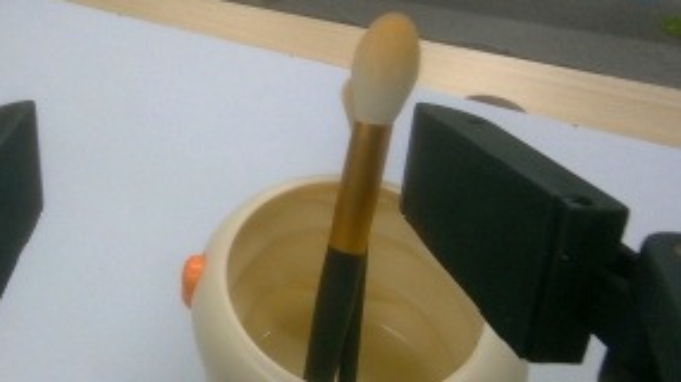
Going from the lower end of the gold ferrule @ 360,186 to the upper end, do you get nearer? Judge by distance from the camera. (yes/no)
yes
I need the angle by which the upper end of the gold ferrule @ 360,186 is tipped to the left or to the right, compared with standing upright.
6 degrees right
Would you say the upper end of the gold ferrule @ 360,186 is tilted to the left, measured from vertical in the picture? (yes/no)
no
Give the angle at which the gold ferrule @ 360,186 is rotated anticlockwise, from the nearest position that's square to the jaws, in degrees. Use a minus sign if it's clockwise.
-8
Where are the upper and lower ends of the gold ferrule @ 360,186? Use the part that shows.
373,122 and 346,252
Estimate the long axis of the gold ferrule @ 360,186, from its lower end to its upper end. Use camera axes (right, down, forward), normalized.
[0.21, -0.94, -0.27]
